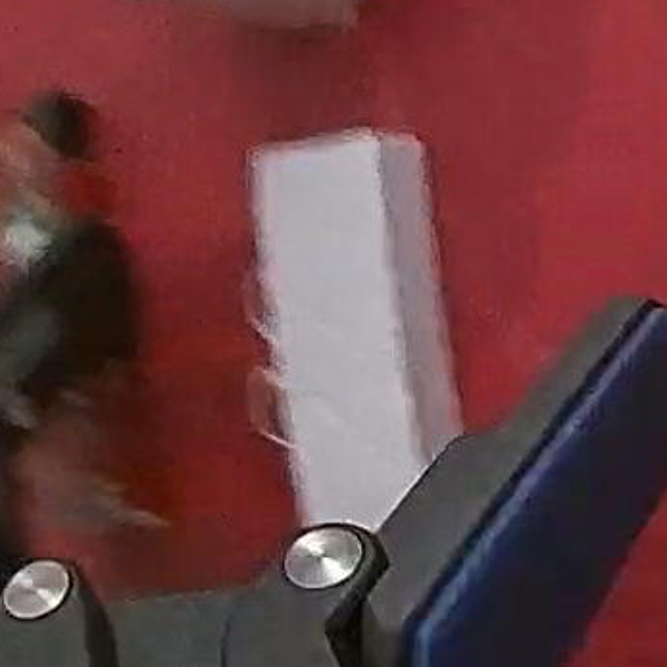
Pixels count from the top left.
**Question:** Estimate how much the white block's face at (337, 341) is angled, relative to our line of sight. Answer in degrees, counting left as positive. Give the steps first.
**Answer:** Normal (right, down, forward): x=-0.70, y=0.08, z=-0.71
Result: 44

